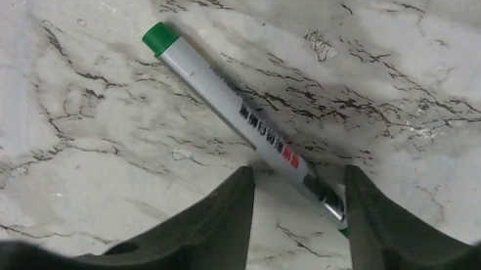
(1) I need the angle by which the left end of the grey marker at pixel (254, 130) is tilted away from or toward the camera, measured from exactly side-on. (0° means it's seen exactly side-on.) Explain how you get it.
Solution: Ends: left (150, 28); right (352, 225)
Axis, right to left (right, down, forward): (-0.70, -0.67, -0.24)
Result: toward the camera by 17°
